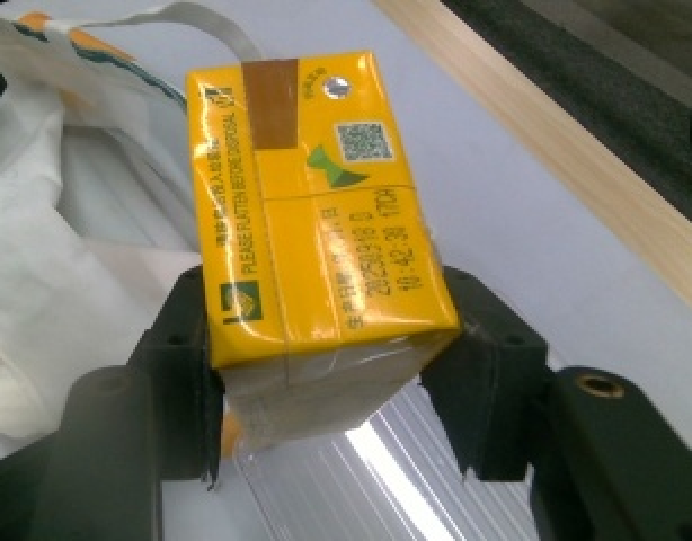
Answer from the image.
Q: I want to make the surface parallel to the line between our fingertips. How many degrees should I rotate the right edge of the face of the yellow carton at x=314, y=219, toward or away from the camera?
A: Turn it away from the camera by 1 deg.
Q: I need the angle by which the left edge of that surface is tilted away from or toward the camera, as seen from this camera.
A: Toward the camera by 4 deg.
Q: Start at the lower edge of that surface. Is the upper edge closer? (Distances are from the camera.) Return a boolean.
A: False
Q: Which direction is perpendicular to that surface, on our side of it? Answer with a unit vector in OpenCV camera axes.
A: (0.12, -0.34, -0.93)
